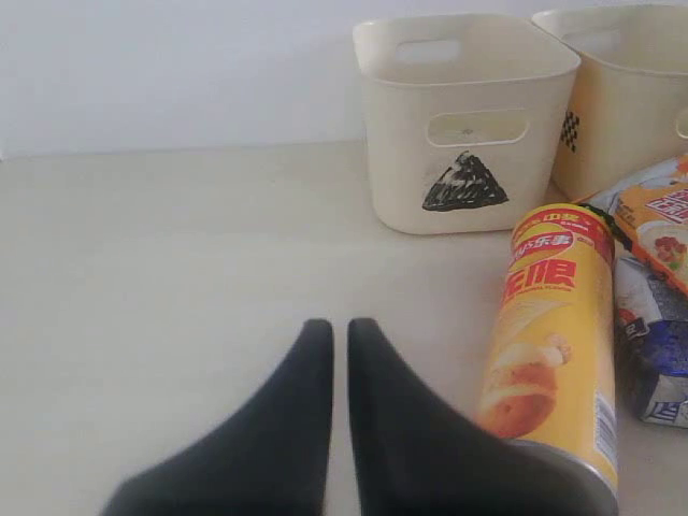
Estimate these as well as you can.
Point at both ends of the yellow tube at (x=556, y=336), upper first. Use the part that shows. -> (x=569, y=203) and (x=543, y=480)
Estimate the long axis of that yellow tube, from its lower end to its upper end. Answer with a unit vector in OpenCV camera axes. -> (0.37, -0.59, 0.72)
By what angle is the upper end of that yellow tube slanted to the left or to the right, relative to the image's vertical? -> to the right by 5 deg
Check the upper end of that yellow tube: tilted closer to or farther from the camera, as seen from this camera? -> farther from the camera
